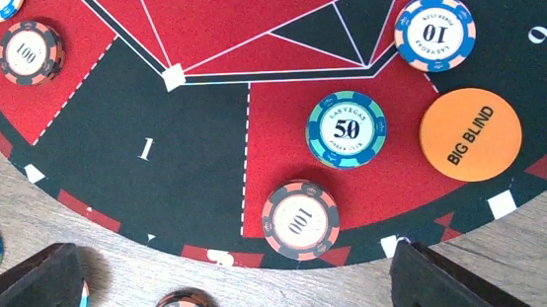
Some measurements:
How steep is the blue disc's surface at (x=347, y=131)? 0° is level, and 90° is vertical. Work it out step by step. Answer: Normal (right, down, forward): (-0.06, 0.03, -1.00)
Up: (-0.04, 0.04, -1.00)
Result: 2°
